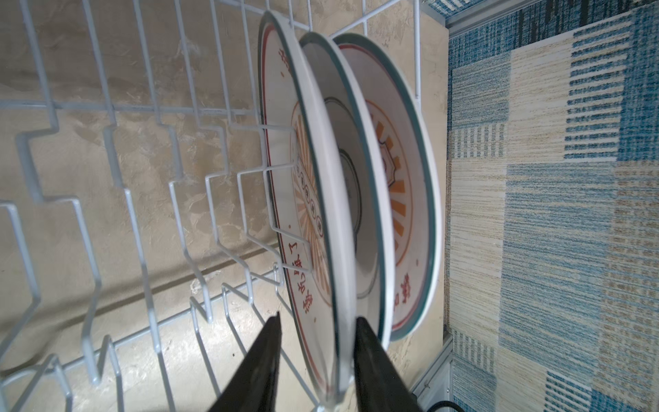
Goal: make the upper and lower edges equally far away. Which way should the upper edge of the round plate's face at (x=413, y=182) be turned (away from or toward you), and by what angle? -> Turn it away from me by 4 degrees
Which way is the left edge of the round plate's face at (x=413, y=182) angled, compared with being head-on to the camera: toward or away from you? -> Away from me
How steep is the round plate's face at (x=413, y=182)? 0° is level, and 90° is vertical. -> 74 degrees
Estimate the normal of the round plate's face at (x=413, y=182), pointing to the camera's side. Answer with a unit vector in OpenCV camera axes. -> x=-0.90, y=0.10, z=-0.43
